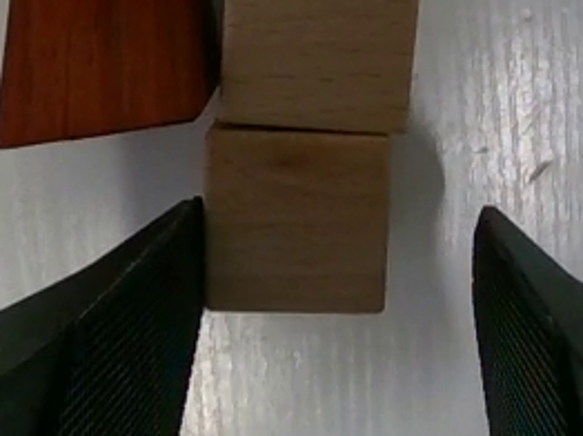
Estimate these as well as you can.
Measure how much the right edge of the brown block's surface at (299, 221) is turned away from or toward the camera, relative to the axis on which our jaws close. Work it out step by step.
Normal (right, down, forward): (-0.02, 0.23, -0.97)
Line between the fingertips: (1.00, 0.02, -0.10)
Result: 5° away from the camera.
